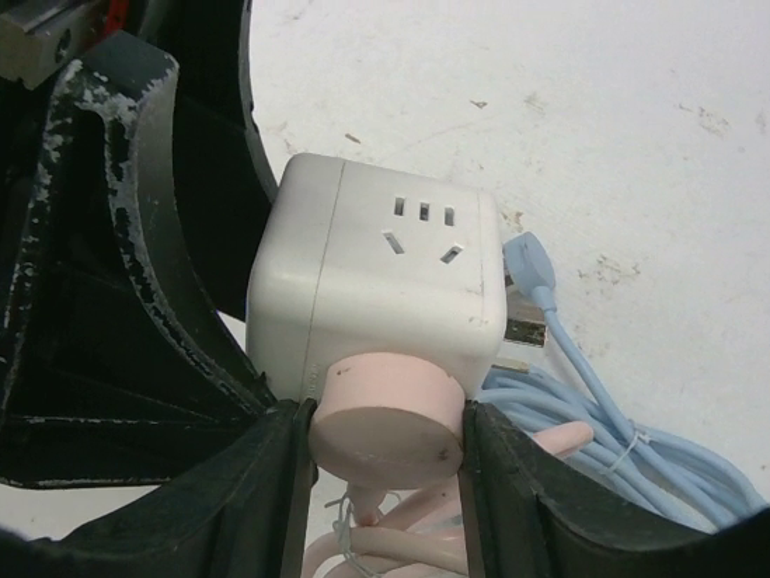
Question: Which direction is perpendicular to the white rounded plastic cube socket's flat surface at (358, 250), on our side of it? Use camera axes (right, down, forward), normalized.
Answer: [0.16, -0.69, -0.71]

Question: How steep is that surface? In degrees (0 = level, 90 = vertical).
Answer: 22 degrees

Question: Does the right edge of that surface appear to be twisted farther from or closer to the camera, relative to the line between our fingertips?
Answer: farther from the camera

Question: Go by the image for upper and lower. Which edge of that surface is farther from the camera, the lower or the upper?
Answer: the upper edge

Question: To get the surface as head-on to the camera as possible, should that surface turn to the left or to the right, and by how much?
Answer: turn it 11 degrees to the left

